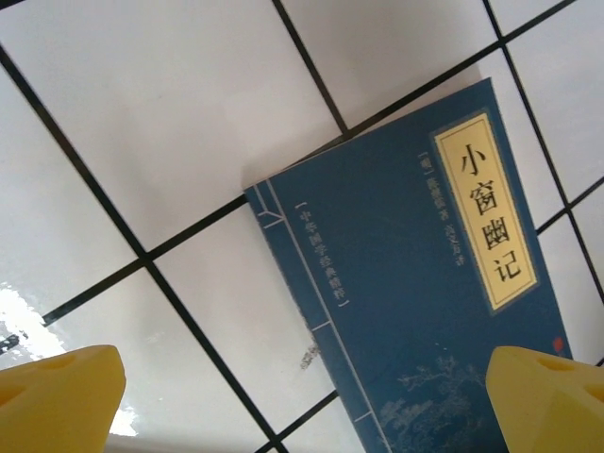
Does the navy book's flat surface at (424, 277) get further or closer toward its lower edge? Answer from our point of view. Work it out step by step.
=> Normal (right, down, forward): [0.29, 0.07, -0.96]
Result: Further
